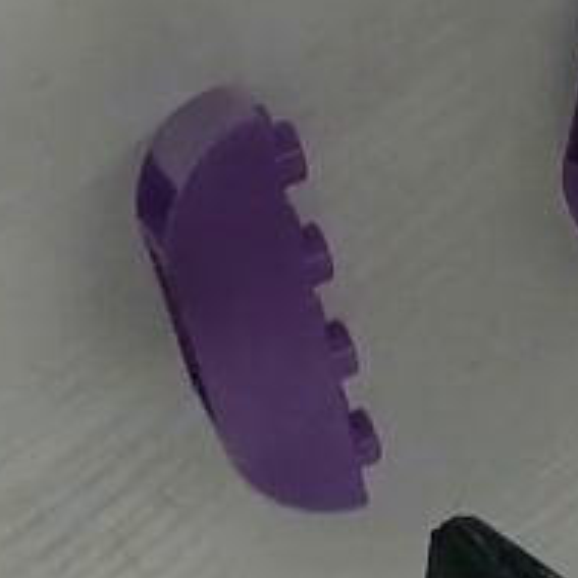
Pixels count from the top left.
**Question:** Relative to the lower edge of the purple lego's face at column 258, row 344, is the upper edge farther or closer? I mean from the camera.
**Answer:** Closer.

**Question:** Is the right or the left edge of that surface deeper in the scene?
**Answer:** Right.

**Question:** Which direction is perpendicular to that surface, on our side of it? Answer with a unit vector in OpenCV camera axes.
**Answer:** [0.20, 0.31, -0.93]

